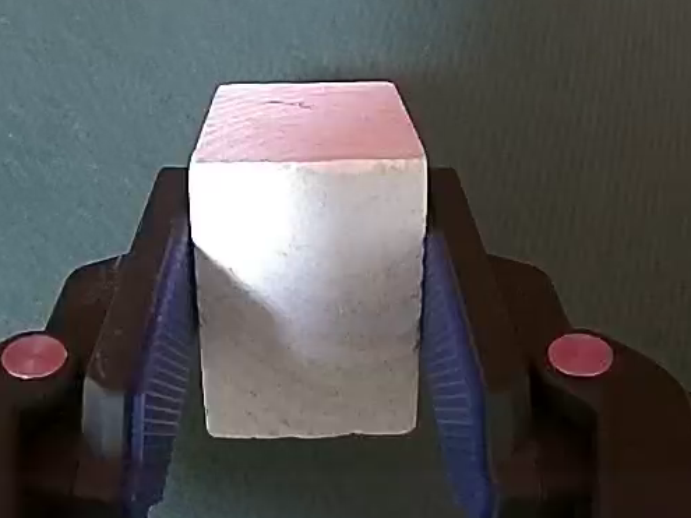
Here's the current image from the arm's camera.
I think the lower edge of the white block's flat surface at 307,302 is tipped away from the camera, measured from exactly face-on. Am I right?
Yes.
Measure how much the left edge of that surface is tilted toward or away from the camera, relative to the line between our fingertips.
Toward the camera by 1°.
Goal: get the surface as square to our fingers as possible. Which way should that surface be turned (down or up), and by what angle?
Turn it down by 5°.
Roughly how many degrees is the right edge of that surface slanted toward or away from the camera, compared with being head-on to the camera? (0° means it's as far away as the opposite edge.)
Away from the camera by 1°.
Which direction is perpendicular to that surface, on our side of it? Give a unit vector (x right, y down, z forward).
x=0.06, y=0.49, z=-0.87
